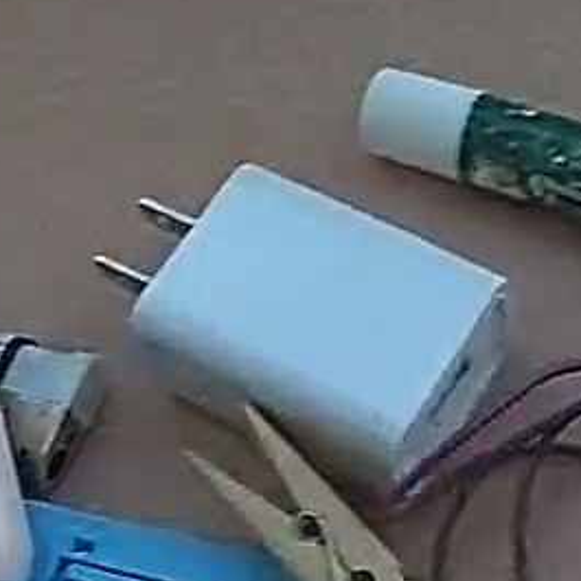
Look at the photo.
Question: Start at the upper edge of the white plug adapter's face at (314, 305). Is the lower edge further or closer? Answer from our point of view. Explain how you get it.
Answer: Normal (right, down, forward): (-0.14, -0.54, -0.83)
Result: Closer.

